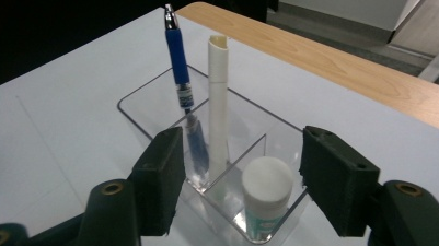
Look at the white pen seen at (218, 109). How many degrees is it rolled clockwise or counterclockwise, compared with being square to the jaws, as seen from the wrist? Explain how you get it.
Ends: lower (218, 179); upper (217, 35)
Axis, upper to lower (right, down, forward): [0.00, 0.91, 0.41]
Fingers: [0.01, -0.28, 0.96]
Result: 0 deg
